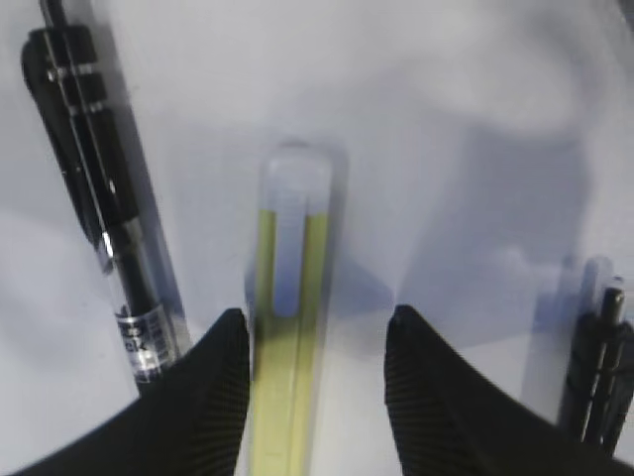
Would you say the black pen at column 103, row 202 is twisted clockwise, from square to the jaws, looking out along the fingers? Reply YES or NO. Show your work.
Ends: upper column 40, row 0; lower column 160, row 382
Axis, lower to upper (right, down, forward): [-0.15, -0.92, -0.37]
Fingers: [-0.02, -0.45, 0.89]
Result: NO

